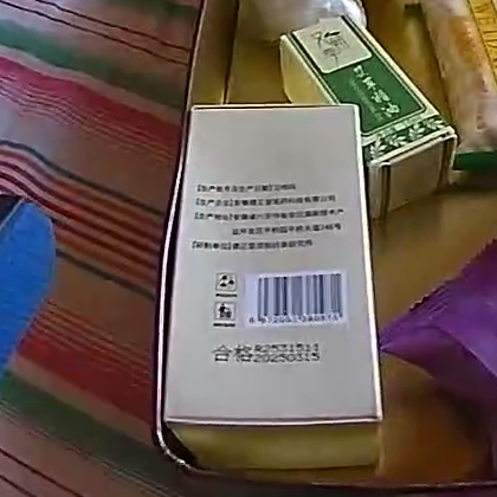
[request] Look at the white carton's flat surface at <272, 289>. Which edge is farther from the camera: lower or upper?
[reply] The upper edge
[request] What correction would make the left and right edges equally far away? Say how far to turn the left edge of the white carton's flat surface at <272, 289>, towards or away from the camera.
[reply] Turn it 6° towards the camera
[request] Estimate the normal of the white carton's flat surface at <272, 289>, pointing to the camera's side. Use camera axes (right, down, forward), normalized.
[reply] x=-0.12, y=-0.49, z=-0.87
